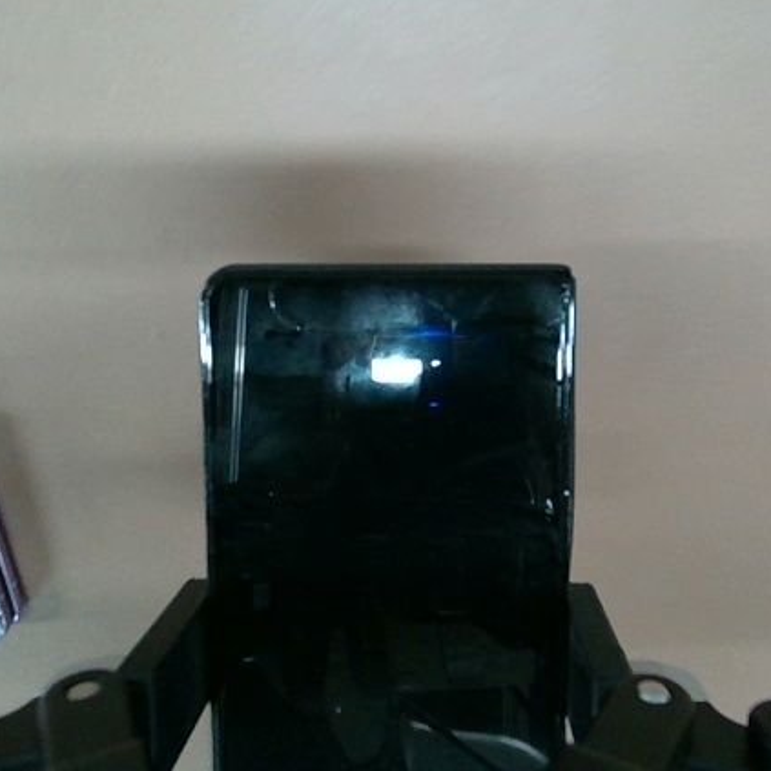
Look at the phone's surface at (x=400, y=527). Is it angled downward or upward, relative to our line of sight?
Downward
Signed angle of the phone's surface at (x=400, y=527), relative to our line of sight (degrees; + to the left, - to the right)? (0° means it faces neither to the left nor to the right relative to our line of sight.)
3
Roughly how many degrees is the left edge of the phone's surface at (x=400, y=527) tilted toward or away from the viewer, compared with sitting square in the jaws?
0 degrees
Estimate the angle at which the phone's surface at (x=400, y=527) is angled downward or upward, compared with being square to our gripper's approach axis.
Downward by 1 degree
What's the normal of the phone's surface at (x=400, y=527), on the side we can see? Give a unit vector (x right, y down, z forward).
x=-0.07, y=0.16, z=-0.98
